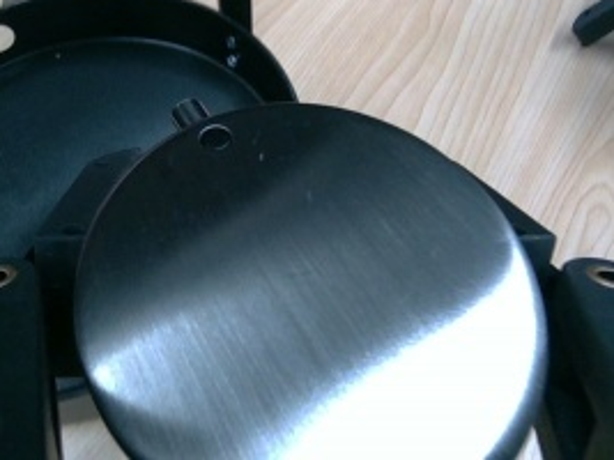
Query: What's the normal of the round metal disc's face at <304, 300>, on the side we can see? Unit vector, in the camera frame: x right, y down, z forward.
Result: (0.06, -0.53, -0.85)
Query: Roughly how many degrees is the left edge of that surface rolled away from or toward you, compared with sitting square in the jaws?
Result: 4° away
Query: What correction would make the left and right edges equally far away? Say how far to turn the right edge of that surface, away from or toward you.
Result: turn it 4° toward me
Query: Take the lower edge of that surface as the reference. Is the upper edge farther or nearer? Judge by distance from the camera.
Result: farther
